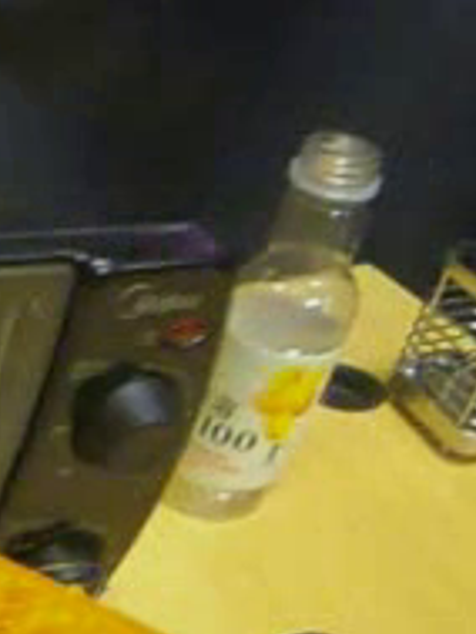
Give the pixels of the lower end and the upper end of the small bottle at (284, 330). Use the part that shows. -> (202, 521) and (343, 132)
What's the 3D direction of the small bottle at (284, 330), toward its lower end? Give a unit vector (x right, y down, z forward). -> [-0.27, 0.93, 0.24]
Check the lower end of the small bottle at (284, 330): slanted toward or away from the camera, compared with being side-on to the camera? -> Away.
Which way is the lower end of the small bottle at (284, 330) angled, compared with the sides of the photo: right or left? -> Left.
